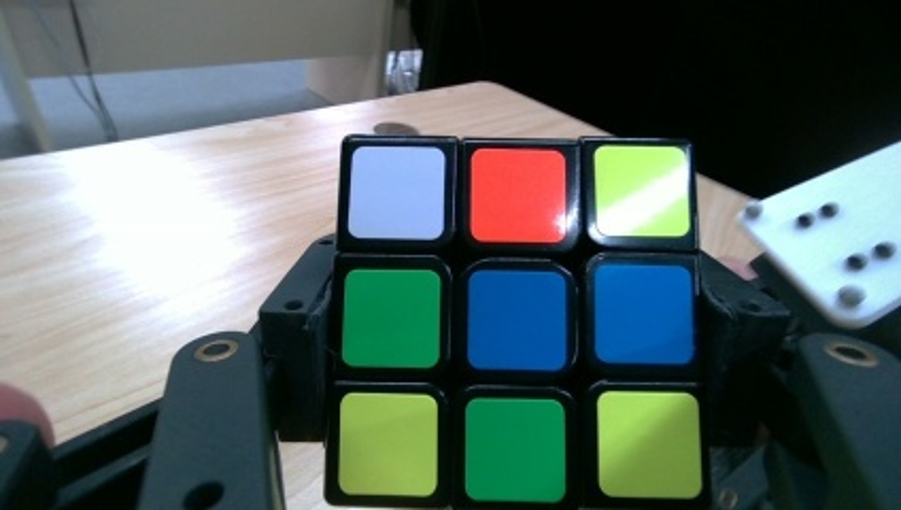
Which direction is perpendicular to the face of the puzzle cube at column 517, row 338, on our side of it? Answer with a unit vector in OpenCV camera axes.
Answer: (-0.07, -0.17, -0.98)
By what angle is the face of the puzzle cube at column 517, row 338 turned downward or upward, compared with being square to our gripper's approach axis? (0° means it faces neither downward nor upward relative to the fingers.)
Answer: 27 deg upward.
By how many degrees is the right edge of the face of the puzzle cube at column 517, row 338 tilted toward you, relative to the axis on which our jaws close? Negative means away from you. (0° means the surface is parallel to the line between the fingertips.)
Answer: 4
